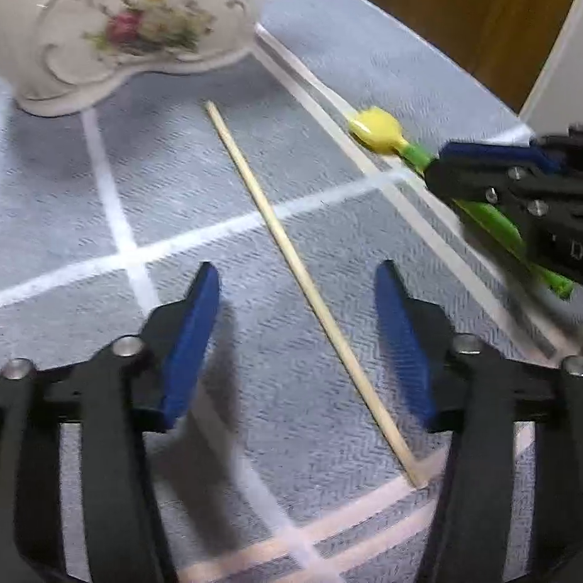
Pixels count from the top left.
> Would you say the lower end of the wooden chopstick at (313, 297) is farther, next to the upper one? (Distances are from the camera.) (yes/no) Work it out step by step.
Ends: lower (425, 486); upper (208, 100)
Axis, upper to lower (right, down, forward): (0.44, 0.84, -0.33)
Result: no
